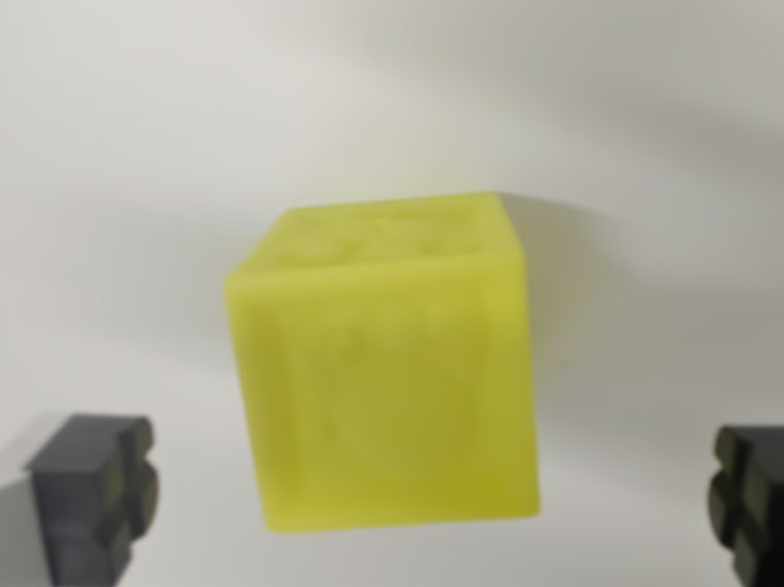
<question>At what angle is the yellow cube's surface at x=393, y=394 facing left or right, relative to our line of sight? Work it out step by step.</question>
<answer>Normal (right, down, forward): [-0.04, 0.33, -0.94]
Result: 3 degrees left</answer>
